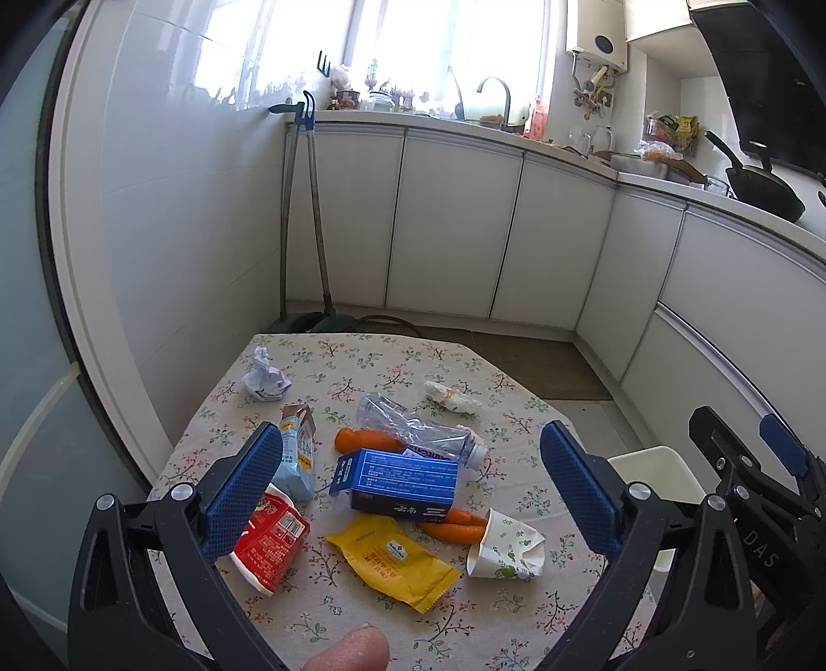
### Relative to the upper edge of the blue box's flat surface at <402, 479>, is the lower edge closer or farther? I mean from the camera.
closer

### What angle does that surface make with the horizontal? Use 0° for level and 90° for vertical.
2 degrees

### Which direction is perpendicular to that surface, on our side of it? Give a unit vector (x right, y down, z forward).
(0.13, -0.84, -0.53)

